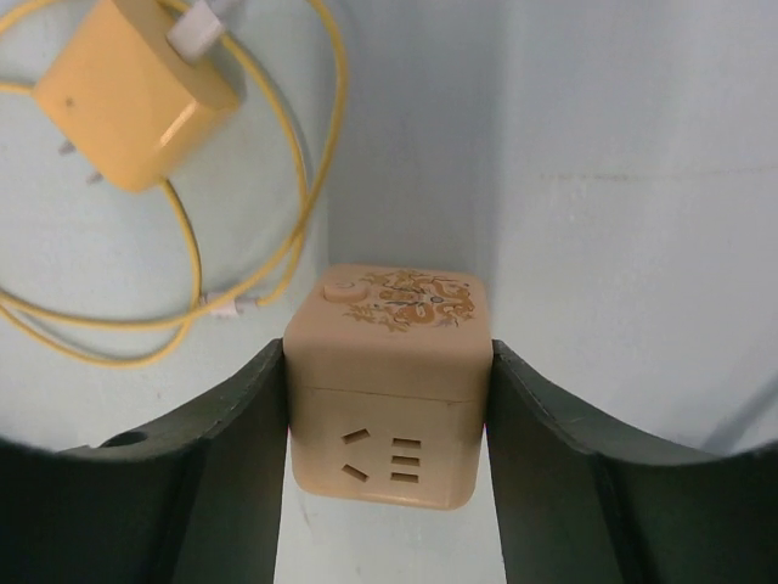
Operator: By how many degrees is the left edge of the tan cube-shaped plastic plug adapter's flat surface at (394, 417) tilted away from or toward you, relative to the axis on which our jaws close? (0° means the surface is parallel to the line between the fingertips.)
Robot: 6° away from me
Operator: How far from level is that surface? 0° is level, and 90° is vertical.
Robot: 2°
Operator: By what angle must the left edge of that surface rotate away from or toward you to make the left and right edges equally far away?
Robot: Turn it 8° toward me
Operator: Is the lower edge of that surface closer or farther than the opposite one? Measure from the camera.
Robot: Farther
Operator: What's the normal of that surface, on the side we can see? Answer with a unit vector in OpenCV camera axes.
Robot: [-0.12, 0.38, -0.92]
